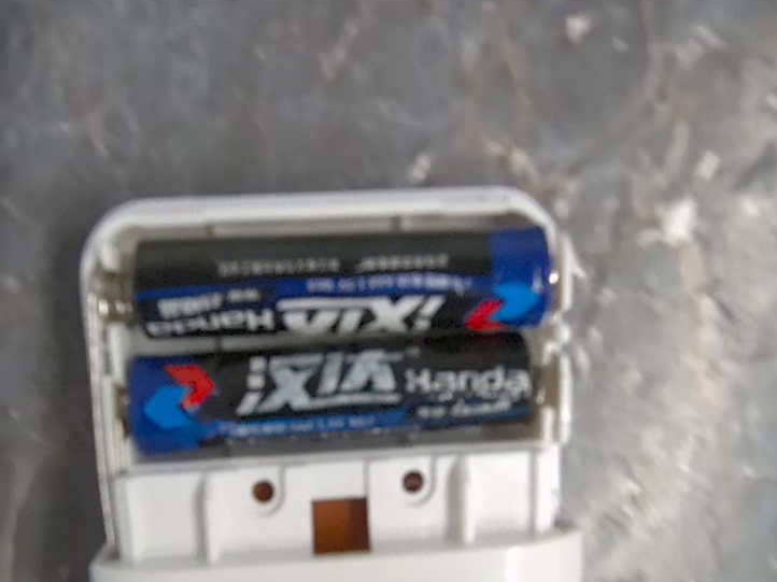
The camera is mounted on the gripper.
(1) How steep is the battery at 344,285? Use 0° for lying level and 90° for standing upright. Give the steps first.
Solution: Ends: left 132,288; right 555,283
Axis, right to left (right, down, forward): x=-0.99, y=0.01, z=-0.16
Up: x=0.10, y=-0.03, z=-0.99
Result: 3°
